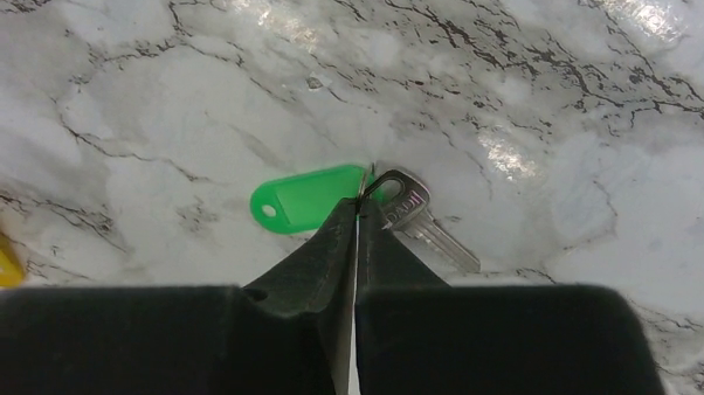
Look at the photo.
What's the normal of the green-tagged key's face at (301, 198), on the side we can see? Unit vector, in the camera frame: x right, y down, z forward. x=-0.18, y=0.53, z=-0.83
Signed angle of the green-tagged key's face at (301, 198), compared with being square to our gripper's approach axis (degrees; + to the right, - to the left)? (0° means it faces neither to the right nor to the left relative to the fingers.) -9
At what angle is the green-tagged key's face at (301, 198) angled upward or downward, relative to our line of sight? Downward by 33 degrees
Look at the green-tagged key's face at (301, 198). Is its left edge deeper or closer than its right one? Deeper
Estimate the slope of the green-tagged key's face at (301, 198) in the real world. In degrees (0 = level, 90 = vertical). 1 degree
